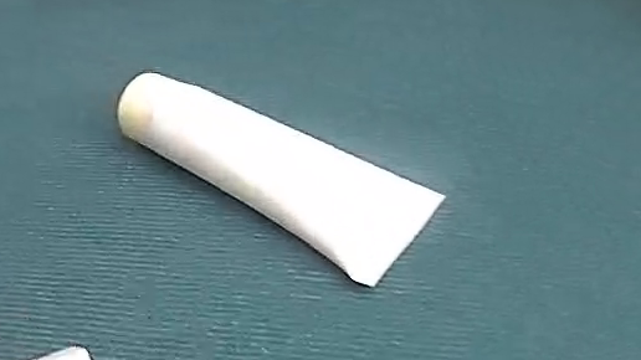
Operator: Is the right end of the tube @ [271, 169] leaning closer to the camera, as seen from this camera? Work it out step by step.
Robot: Ends: right [416, 252]; left [122, 93]
Axis, left to right (right, down, forward): x=0.83, y=0.44, z=-0.35
Result: yes
